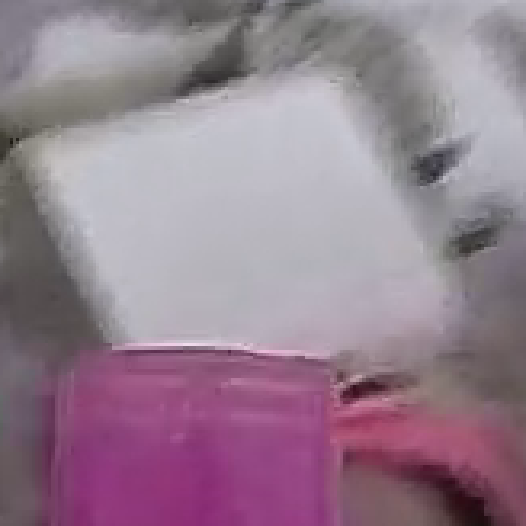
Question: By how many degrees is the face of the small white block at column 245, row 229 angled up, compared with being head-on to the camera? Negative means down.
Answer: 35

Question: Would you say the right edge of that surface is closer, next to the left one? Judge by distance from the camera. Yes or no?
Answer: no

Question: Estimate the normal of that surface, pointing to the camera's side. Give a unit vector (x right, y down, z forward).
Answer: x=0.19, y=-0.55, z=-0.82

